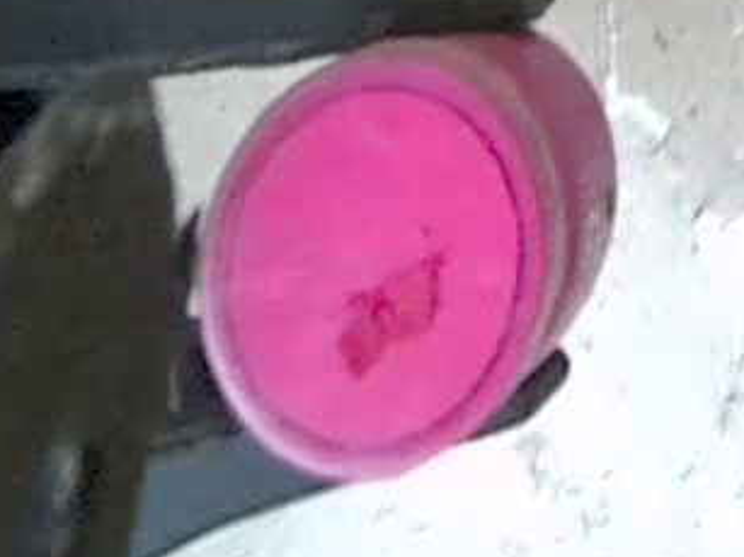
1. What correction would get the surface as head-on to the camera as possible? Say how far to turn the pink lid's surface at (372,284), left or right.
Turn it 20° right
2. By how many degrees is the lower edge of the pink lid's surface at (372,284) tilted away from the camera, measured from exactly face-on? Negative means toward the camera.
11
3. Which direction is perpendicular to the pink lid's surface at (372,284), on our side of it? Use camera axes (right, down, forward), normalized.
[-0.33, 0.18, -0.93]
